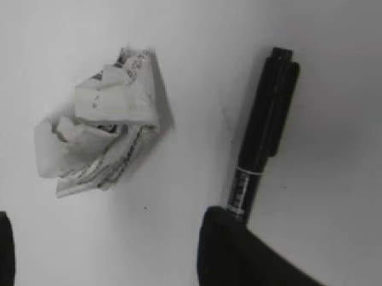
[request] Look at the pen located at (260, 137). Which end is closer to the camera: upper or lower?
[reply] upper
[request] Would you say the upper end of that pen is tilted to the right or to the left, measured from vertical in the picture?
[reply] right
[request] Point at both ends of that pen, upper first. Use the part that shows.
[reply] (288, 50) and (234, 220)
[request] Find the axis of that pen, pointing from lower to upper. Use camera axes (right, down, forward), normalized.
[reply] x=0.25, y=-0.95, z=-0.21
